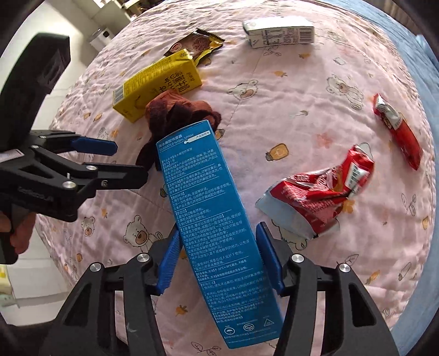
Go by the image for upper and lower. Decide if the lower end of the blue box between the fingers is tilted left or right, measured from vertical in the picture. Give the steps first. Ends: lower (259, 345); upper (181, 127)
Result: right
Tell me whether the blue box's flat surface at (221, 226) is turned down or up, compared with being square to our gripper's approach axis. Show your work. Normal (right, down, forward): x=-0.17, y=-0.23, z=-0.96
Fingers: x=-0.01, y=-0.22, z=0.98
Result: up
